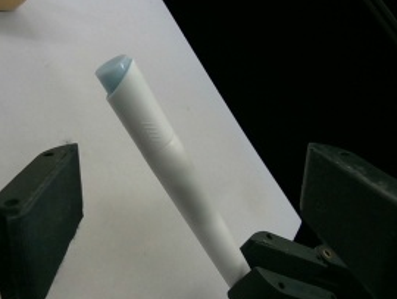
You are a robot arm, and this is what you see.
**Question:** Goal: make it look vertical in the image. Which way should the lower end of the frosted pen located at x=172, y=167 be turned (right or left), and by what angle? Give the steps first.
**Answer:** Ends: lower x=238, y=282; upper x=110, y=59
Result: turn it 30° left

